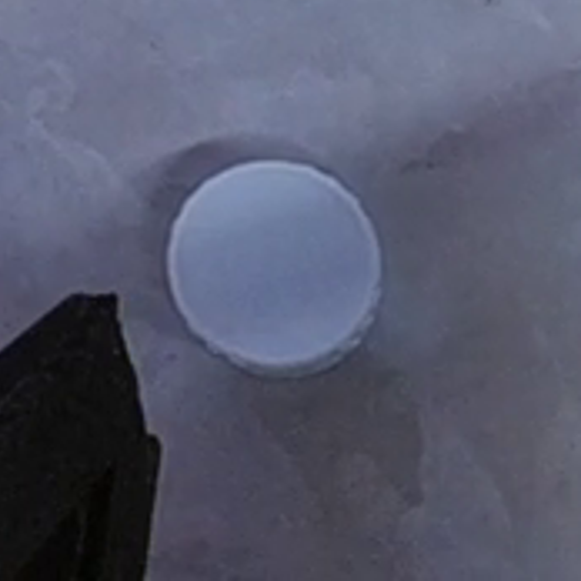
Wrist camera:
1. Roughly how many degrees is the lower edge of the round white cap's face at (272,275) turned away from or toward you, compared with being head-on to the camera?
7° toward
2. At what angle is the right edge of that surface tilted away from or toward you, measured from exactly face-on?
4° toward
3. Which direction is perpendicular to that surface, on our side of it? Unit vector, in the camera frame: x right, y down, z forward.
x=-0.05, y=-0.11, z=-0.99
